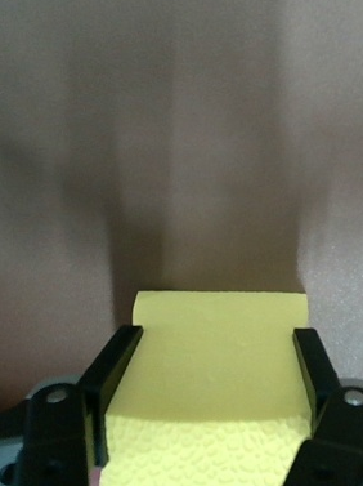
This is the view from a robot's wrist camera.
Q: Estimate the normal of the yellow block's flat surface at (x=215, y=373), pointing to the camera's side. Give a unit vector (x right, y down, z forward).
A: x=-0.03, y=-0.88, z=-0.47
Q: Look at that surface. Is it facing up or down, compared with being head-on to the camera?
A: Up.
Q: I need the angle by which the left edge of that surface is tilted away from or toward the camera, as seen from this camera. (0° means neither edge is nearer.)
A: 0°.
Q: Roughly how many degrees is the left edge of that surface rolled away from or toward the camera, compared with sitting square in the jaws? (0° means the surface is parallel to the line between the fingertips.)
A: Toward by 3°.
